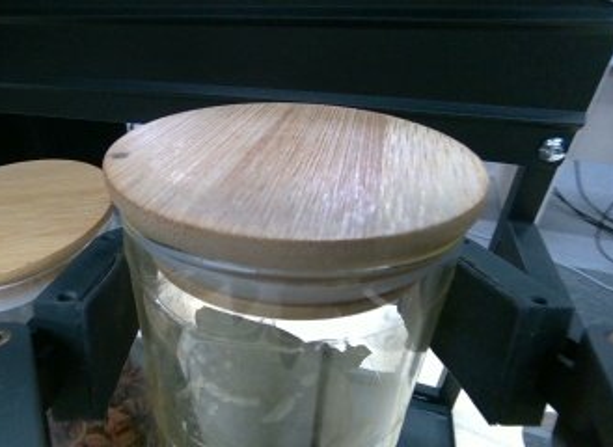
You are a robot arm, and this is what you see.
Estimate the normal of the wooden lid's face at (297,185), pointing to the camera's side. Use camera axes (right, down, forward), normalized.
x=0.11, y=-0.86, z=-0.51
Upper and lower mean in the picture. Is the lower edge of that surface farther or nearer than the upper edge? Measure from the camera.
Nearer
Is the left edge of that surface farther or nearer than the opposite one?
Nearer
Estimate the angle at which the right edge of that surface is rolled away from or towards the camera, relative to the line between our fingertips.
1° away from the camera
